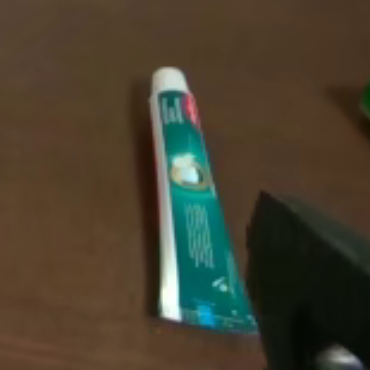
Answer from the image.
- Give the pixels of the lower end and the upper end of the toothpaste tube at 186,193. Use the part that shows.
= 210,330 and 165,68
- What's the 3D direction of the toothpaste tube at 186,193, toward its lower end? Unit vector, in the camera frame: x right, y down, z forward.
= (0.09, 0.75, -0.66)
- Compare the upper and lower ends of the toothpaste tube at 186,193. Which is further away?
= the upper end
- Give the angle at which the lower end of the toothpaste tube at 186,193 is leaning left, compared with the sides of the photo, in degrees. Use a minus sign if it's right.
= -10
